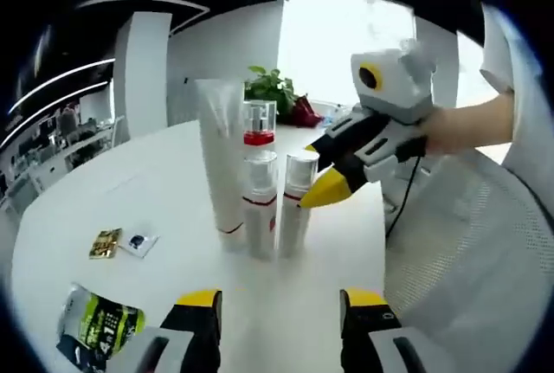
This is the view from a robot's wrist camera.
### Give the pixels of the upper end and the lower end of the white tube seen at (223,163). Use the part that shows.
(221,77) and (234,249)

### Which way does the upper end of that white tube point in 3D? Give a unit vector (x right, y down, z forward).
[0.03, -0.91, -0.42]

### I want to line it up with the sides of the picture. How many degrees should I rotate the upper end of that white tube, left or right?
turn it 4° right

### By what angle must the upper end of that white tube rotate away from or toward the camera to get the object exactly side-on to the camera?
turn it 22° away from the camera

